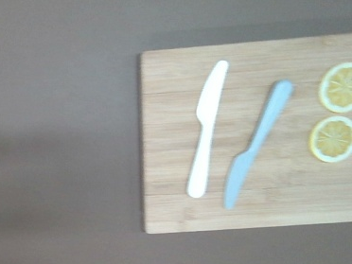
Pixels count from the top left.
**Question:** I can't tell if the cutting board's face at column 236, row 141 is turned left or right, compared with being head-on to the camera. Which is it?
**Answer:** Right

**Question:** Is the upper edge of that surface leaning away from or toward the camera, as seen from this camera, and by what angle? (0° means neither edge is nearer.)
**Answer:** 5 degrees toward the camera

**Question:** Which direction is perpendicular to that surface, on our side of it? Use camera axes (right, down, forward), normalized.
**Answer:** [0.28, 0.05, -0.96]

